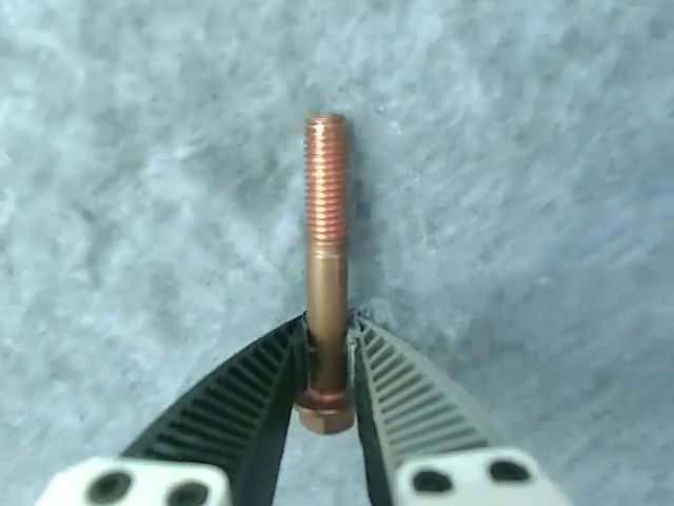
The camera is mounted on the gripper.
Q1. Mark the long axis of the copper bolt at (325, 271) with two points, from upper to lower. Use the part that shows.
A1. (321, 114) and (330, 433)

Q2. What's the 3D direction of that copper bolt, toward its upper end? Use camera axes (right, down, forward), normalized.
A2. x=-0.02, y=-0.96, z=-0.29

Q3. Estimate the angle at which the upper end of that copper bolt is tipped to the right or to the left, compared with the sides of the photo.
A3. To the left by 2°.

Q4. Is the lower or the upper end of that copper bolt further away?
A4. The lower end.

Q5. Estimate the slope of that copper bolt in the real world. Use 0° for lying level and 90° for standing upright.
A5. 11°.

